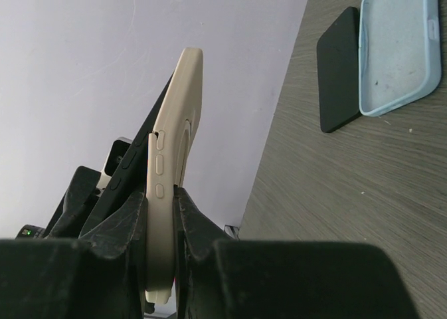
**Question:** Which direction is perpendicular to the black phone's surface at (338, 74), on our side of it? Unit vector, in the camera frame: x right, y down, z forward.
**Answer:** (-0.96, -0.15, -0.26)

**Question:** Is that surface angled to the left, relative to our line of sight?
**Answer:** Yes.

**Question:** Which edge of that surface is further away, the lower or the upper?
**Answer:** The upper edge.

